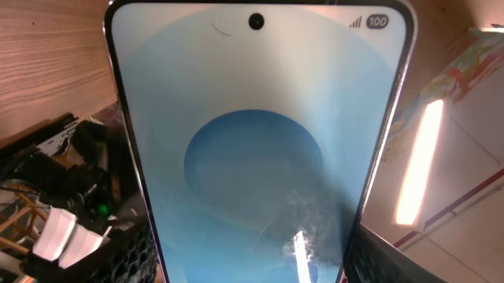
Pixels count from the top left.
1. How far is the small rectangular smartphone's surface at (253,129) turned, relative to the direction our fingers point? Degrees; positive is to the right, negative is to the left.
-2
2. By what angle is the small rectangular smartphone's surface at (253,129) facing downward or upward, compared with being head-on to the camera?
22 degrees downward
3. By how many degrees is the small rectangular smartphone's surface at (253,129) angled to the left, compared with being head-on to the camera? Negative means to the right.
2
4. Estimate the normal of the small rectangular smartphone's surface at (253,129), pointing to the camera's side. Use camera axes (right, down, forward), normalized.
[-0.04, 0.42, -0.91]
